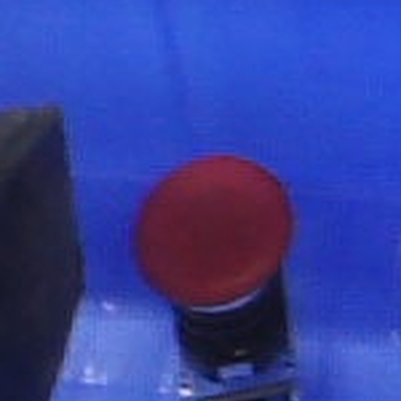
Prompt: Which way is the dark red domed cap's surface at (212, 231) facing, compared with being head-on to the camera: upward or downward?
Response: Upward.

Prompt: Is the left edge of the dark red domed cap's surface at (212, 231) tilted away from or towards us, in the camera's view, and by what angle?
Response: 7° away from us.

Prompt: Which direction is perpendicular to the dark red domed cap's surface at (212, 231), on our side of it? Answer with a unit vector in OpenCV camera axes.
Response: x=-0.12, y=-0.43, z=-0.89

